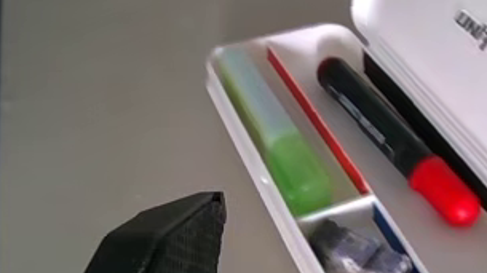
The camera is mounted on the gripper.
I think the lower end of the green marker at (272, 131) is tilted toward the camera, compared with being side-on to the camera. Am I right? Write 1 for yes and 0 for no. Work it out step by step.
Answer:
Ends: lower (320, 209); upper (224, 50)
Axis, upper to lower (right, down, forward): x=0.32, y=0.60, z=-0.73
Result: 1
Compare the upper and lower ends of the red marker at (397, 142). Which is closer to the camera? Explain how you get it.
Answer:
Ends: lower (474, 222); upper (322, 62)
Axis, upper to lower (right, down, forward): x=0.39, y=0.57, z=-0.72
Result: lower
